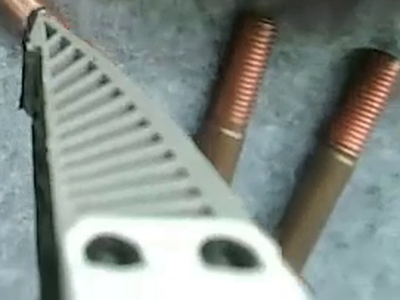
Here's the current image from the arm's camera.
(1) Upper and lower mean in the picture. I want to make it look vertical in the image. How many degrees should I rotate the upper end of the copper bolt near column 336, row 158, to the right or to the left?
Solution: Turn it 28 degrees left.
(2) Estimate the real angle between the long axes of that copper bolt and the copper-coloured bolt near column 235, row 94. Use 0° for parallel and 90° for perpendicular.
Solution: 10 degrees.
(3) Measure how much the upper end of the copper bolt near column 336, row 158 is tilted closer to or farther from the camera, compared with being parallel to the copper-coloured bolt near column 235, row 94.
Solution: 7 degrees farther.
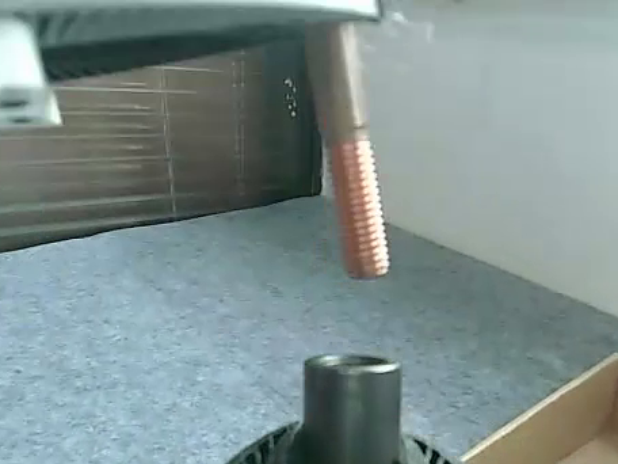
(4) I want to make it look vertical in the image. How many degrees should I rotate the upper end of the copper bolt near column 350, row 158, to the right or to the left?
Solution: Turn it 10 degrees right.
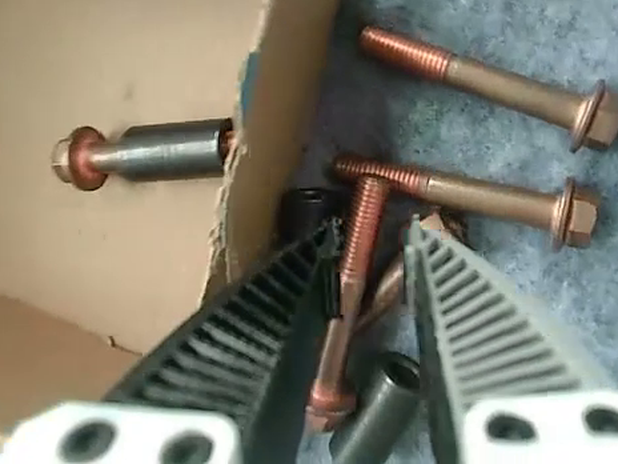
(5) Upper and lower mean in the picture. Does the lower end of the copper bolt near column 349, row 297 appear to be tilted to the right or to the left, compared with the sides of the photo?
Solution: Left.
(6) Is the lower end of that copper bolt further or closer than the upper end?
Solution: Further.
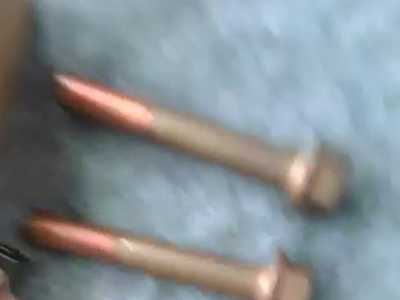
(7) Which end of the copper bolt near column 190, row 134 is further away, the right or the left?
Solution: Left.
